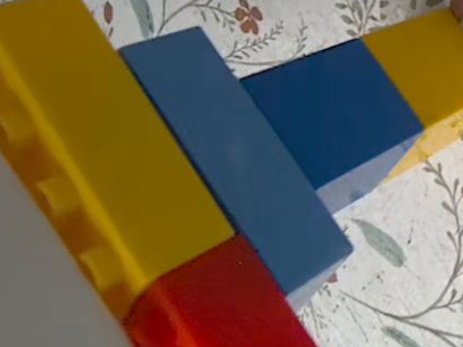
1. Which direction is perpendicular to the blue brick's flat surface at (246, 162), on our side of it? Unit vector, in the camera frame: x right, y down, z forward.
(0.36, -0.45, -0.82)
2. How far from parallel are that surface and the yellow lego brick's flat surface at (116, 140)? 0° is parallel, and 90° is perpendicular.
1°.
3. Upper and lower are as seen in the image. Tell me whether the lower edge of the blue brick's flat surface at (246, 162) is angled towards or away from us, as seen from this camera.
Towards us.
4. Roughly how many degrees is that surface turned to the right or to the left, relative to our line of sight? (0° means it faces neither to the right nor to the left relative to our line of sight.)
To the right by 25°.
